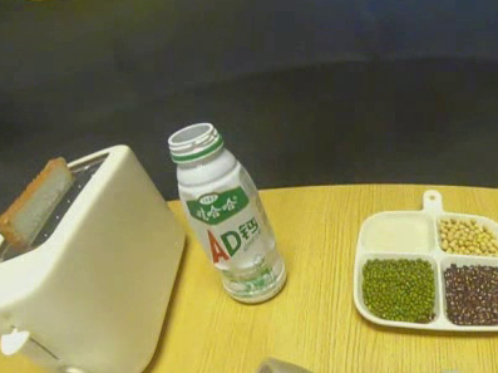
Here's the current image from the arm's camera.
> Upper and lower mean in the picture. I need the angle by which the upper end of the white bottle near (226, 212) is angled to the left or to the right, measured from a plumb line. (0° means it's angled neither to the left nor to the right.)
1° left.
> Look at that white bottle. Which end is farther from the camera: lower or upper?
Lower.
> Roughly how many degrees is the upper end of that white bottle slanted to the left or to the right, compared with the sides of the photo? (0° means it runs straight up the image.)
24° left.
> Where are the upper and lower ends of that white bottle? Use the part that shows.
(189, 125) and (266, 300)
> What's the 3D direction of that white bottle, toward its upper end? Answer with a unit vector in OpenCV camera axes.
(-0.28, -0.86, -0.42)
